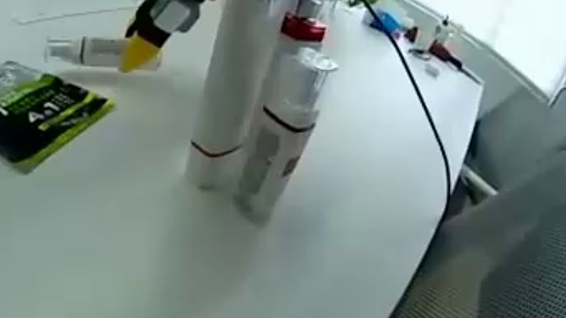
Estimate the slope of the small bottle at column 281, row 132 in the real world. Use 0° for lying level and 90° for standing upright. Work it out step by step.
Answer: Ends: upper column 311, row 48; lower column 247, row 216
Axis, lower to upper (right, down, forward): x=0.34, y=-0.80, z=-0.50
Up: x=0.36, y=-0.75, z=-0.55
Result: 86 deg.
